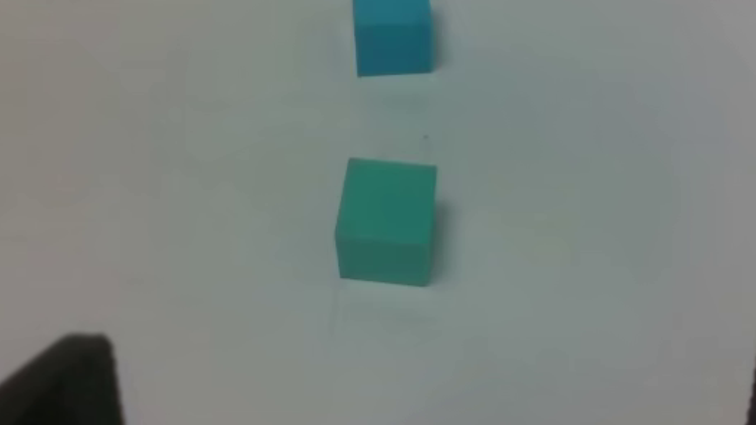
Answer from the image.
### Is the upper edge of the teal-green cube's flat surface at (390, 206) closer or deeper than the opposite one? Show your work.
Normal (right, down, forward): [-0.04, -0.50, -0.86]
Result: deeper

